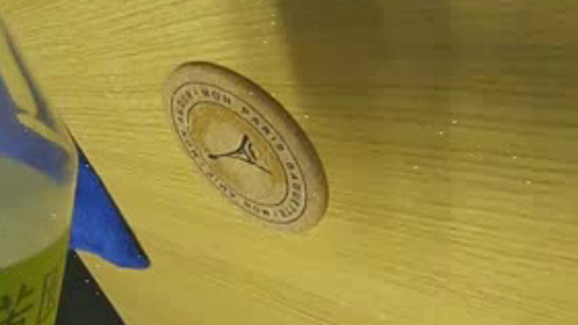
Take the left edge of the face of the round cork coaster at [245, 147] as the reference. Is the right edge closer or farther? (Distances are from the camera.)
closer
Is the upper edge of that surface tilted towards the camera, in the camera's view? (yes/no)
yes
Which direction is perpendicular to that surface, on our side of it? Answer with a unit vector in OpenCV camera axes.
(-0.59, 0.60, -0.53)
